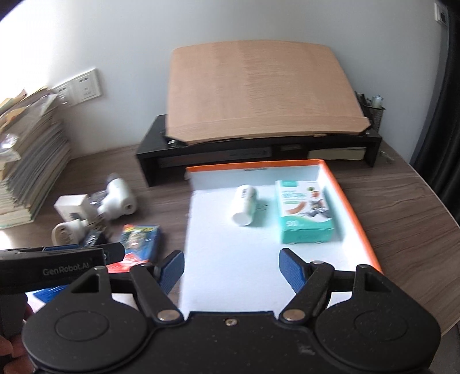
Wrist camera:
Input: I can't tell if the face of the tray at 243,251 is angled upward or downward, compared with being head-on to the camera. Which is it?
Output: upward
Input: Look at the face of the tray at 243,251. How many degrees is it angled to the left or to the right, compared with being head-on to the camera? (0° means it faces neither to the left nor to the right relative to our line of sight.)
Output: to the left by 2°
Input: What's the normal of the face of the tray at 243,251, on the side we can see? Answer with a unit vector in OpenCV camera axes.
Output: x=-0.08, y=-0.76, z=-0.65
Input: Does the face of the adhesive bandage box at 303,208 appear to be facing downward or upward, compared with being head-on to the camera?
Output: upward
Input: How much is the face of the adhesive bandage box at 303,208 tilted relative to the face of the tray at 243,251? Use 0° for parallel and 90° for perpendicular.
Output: 1°
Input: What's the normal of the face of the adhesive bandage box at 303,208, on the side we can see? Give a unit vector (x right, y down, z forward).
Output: x=-0.07, y=-0.75, z=-0.65
